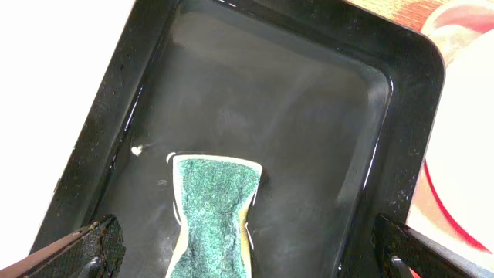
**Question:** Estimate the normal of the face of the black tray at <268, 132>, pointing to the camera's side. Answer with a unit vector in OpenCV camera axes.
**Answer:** [0.13, -0.07, -0.99]

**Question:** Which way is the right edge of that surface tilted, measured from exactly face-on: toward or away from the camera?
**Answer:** Away.

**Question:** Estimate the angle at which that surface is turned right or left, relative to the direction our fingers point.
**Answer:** Right by 8 degrees.

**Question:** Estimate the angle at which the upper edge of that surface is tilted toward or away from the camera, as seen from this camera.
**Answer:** Away by 5 degrees.

